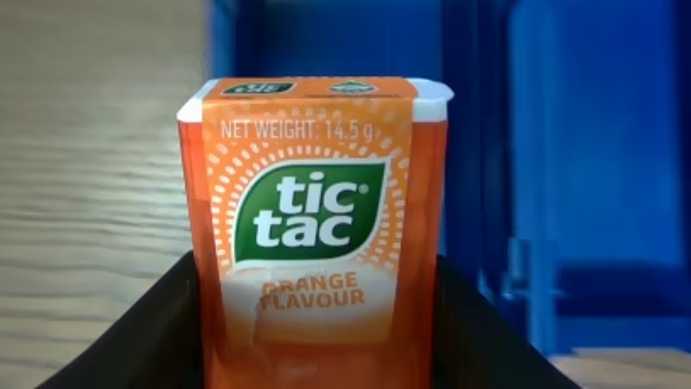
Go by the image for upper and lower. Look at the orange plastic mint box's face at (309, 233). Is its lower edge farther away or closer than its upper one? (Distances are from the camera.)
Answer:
farther away
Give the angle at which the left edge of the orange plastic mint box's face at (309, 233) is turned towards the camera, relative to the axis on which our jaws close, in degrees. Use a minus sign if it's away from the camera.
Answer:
5
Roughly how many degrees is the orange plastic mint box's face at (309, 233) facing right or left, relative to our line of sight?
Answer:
right by 2 deg
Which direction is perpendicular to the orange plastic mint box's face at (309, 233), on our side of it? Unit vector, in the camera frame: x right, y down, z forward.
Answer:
[0.09, 0.35, -0.93]
